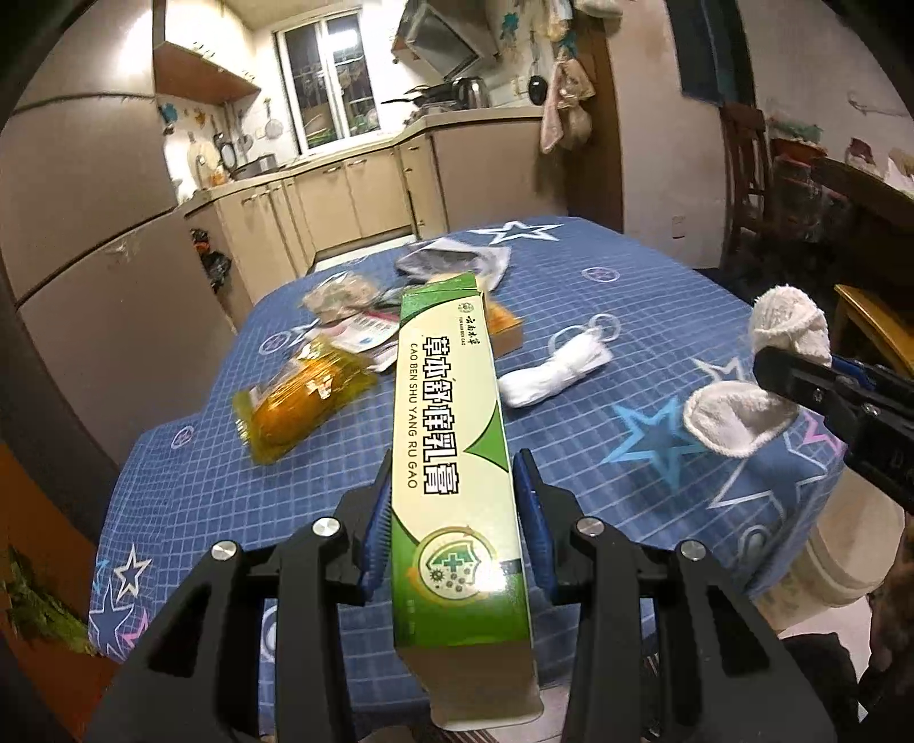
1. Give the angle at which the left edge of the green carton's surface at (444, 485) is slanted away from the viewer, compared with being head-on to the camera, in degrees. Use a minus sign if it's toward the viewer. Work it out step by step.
Normal (right, down, forward): (-0.05, -0.66, -0.75)
Result: 5
